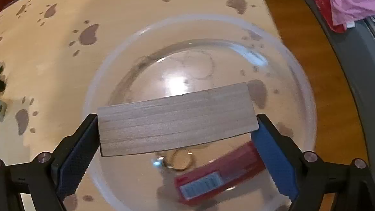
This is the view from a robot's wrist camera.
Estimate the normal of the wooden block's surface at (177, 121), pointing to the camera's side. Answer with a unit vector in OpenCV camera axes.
x=0.01, y=-0.23, z=-0.97

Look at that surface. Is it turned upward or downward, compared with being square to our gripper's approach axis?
Up

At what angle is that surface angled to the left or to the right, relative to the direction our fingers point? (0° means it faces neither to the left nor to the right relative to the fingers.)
Left by 3 deg

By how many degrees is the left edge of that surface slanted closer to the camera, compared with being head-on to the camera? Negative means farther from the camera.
-2

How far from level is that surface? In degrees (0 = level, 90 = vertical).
10 deg

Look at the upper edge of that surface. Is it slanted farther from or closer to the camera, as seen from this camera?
Farther

